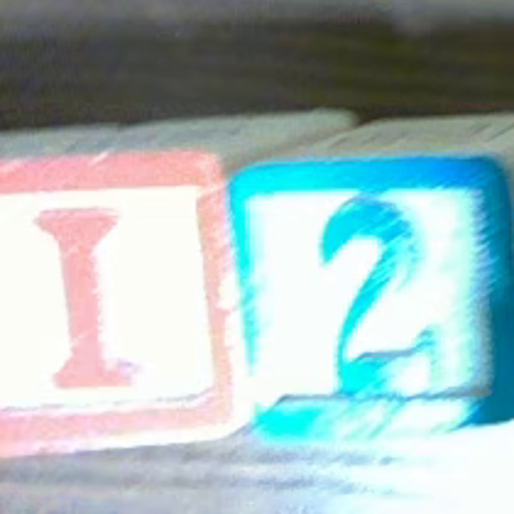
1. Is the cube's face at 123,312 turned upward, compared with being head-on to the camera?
No
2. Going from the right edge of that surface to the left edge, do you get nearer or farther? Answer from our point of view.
Farther
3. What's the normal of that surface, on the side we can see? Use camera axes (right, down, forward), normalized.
x=-0.49, y=0.28, z=-0.83
